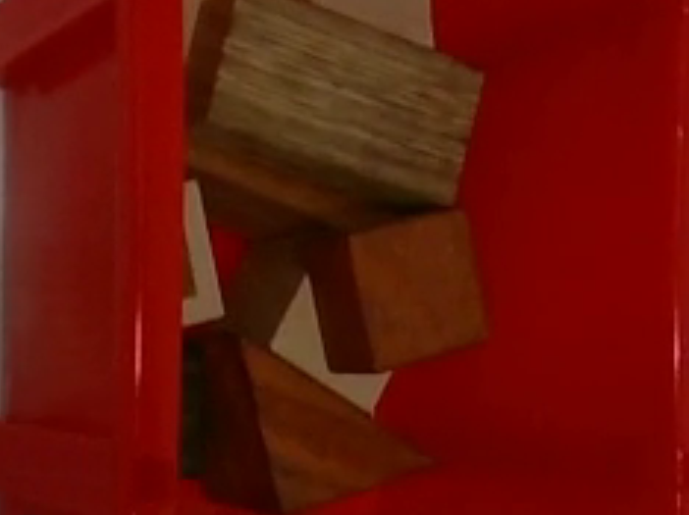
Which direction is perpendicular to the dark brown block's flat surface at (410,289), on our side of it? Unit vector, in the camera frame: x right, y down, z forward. [0.61, -0.06, -0.79]
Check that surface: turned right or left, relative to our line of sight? Right.
